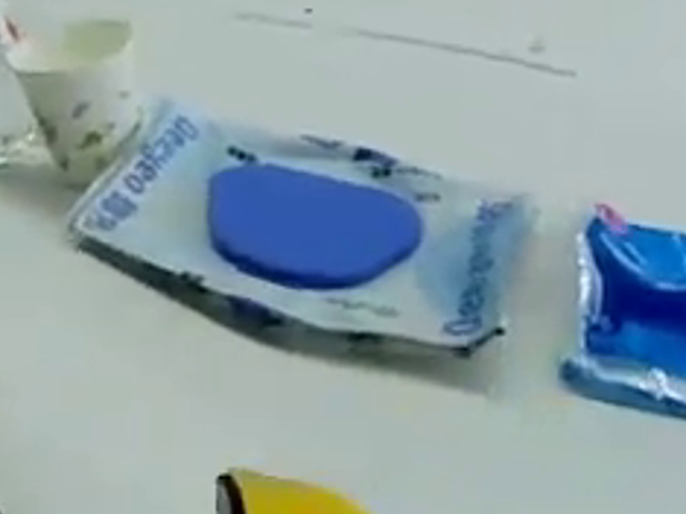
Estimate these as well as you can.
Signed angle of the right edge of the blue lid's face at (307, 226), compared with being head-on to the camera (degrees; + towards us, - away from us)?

-1

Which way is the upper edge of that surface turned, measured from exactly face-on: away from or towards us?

away from us

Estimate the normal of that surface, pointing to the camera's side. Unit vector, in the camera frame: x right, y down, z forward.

[0.06, -0.73, -0.68]

